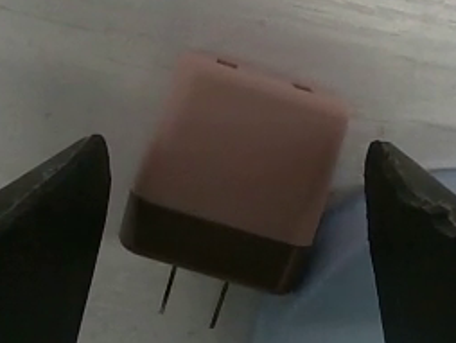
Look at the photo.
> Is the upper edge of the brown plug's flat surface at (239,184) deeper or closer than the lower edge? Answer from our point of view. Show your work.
Normal (right, down, forward): (-0.01, 0.24, -0.97)
Result: closer
